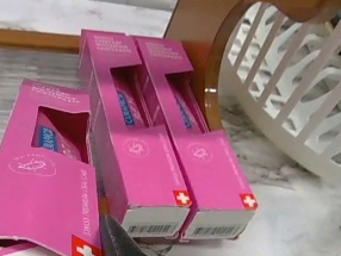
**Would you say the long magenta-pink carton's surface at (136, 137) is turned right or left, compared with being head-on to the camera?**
right

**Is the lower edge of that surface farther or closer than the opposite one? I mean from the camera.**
closer

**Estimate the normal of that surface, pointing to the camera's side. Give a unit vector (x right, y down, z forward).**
[0.31, -0.72, -0.62]

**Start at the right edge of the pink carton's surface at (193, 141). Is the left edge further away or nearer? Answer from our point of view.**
nearer

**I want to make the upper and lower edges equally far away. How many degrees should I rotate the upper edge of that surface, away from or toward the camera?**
turn it 48° toward the camera

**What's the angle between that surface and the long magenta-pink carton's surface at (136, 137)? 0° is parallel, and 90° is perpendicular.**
1°

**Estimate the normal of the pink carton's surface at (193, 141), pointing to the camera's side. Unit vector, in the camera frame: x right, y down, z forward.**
[0.30, -0.71, -0.63]

